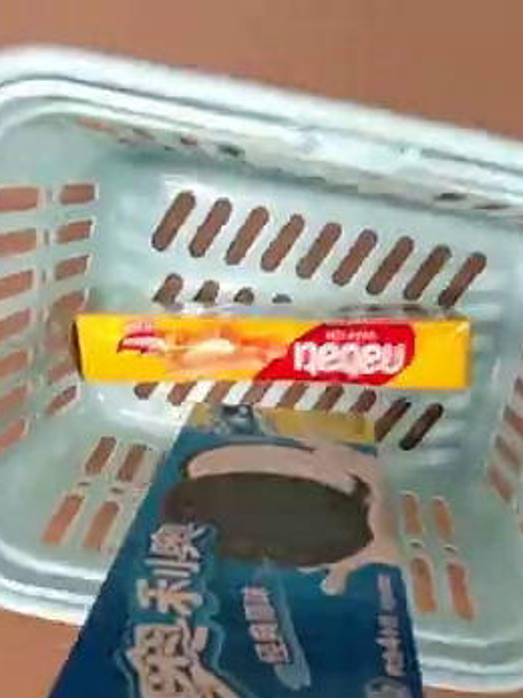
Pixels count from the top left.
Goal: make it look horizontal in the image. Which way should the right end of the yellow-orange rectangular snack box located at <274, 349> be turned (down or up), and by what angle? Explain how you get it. Ends: right <469, 355>; left <75, 345>
Result: Turn it up by 1 deg.
